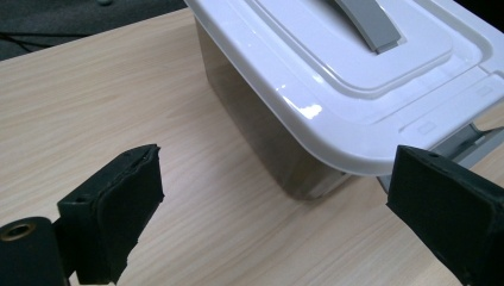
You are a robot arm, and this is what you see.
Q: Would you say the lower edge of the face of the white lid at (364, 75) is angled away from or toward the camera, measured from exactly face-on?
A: toward
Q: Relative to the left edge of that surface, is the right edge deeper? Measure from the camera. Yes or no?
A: yes
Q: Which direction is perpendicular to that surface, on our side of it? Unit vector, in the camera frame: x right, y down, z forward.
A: x=0.09, y=-0.48, z=-0.87
